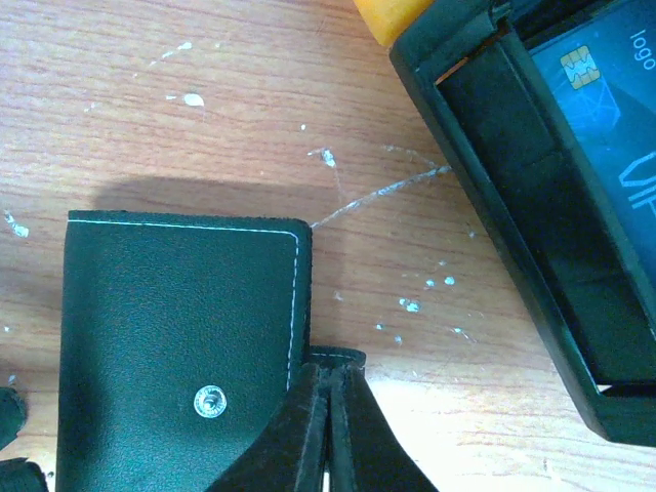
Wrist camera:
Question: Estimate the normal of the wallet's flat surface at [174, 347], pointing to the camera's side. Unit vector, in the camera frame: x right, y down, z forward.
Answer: x=-0.03, y=0.00, z=-1.00

